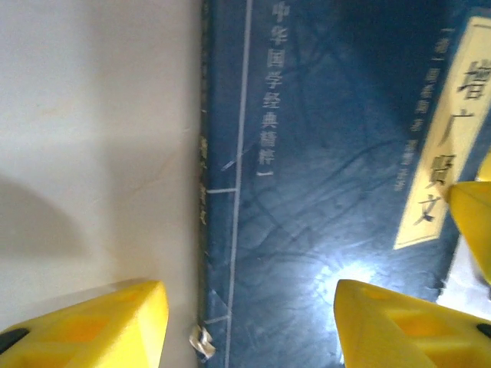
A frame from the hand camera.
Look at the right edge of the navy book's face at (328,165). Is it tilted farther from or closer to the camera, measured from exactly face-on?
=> Farther from the camera
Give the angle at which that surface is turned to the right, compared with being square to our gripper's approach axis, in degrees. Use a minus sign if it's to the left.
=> 23
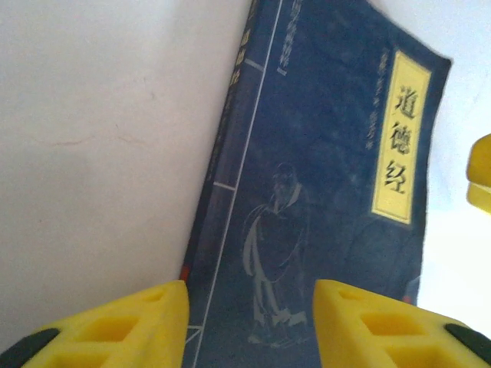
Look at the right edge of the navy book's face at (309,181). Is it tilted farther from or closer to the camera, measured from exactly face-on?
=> Farther from the camera
